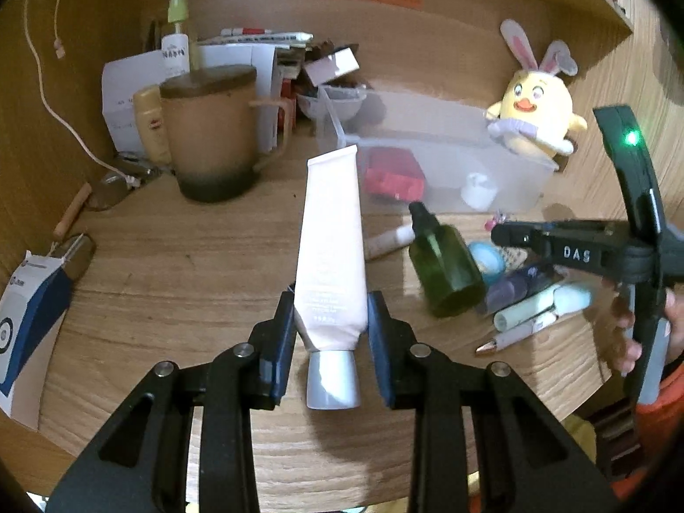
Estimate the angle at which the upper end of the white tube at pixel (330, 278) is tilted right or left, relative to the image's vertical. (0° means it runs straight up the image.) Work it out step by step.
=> Ends: upper (332, 145); lower (329, 409)
Result: Right by 1 degree
